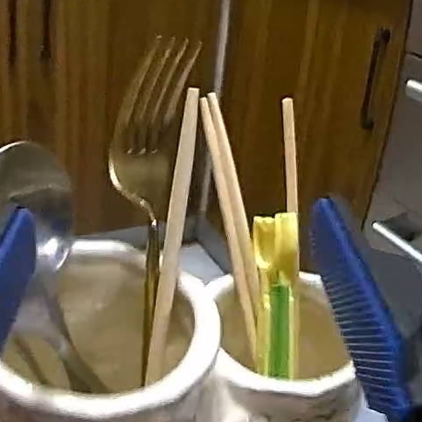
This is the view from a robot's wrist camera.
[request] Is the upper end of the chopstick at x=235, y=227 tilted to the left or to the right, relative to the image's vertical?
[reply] left
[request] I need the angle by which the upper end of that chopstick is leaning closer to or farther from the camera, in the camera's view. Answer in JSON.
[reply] {"direction": "closer", "degrees": 6}
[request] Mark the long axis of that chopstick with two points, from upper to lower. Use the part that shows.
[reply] x=209, y=94 and x=259, y=359
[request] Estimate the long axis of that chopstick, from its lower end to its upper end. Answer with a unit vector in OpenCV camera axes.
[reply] x=-0.19, y=-0.98, z=-0.06
